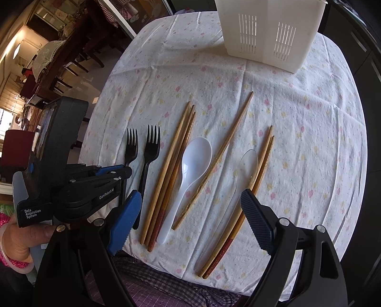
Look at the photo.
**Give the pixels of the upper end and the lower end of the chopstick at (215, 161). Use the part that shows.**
(252, 91) and (173, 229)

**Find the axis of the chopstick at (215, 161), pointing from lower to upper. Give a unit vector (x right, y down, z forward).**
[0.50, -0.86, 0.00]

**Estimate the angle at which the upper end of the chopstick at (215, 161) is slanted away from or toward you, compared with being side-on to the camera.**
3° away from me

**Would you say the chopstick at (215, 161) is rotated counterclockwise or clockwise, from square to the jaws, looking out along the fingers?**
Clockwise

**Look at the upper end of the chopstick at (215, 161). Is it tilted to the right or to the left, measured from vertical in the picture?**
To the right

